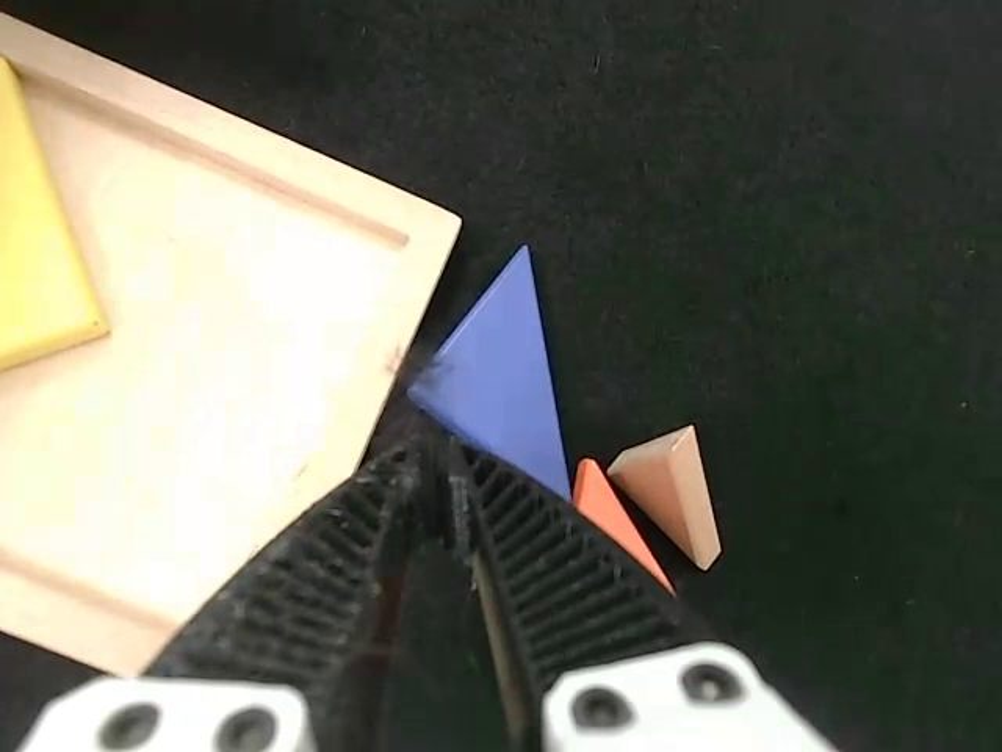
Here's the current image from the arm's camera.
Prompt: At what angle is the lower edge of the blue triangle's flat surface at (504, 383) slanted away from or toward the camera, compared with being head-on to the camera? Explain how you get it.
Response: Normal (right, down, forward): (0.19, -0.21, -0.96)
Result: toward by 12 deg

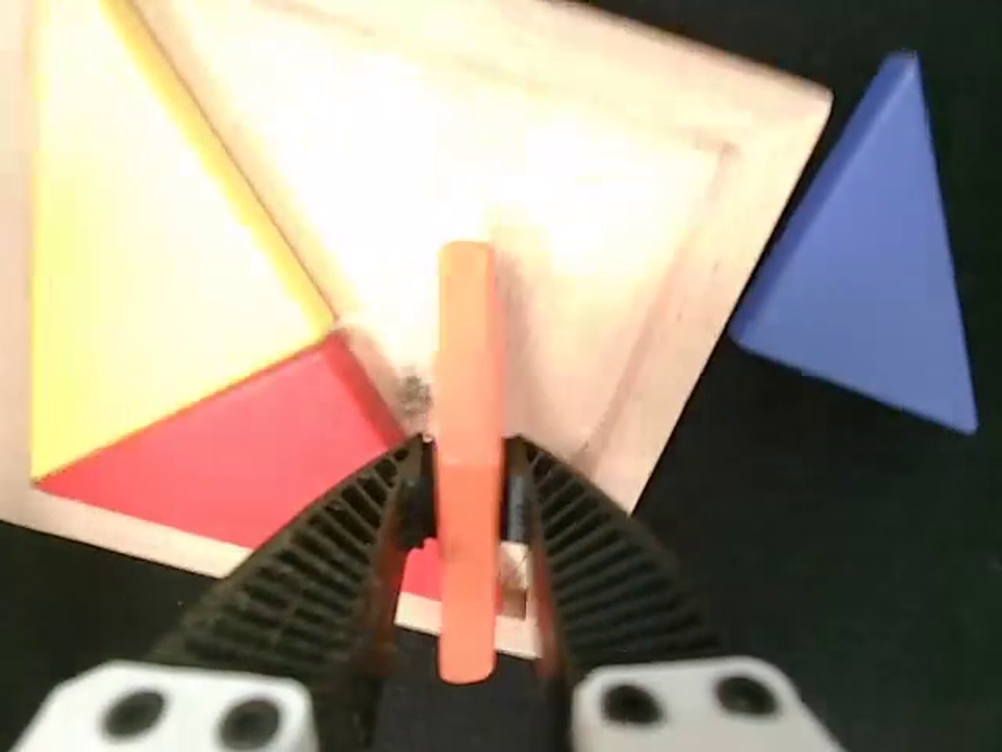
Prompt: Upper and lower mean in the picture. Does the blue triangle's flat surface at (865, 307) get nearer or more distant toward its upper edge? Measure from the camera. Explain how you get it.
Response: Normal (right, down, forward): (-0.04, 0.45, -0.89)
Result: nearer

